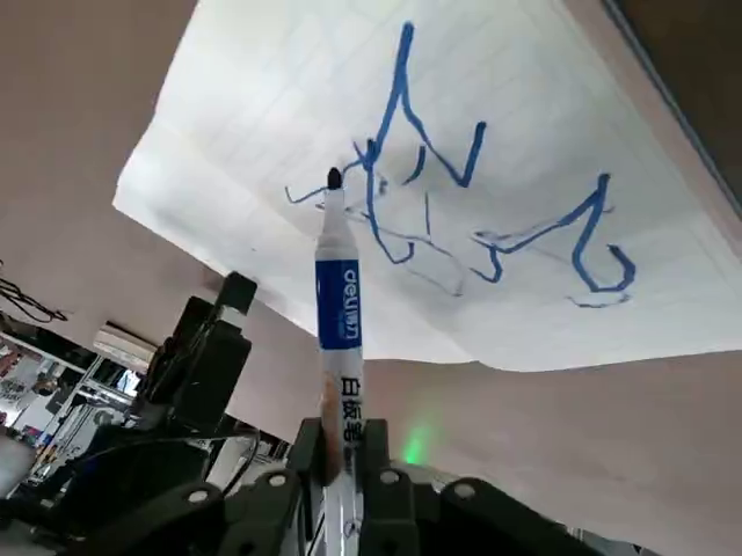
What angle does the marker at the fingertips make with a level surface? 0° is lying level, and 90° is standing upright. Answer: 52 degrees
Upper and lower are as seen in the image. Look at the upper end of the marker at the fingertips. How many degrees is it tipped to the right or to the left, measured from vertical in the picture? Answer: left by 3 degrees
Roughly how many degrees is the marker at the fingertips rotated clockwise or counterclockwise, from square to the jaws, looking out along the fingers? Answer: CCW by 2 degrees
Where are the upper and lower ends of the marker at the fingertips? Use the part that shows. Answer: (333, 168) and (351, 555)
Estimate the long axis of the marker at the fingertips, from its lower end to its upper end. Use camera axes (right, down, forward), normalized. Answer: x=-0.04, y=-1.00, z=-0.05
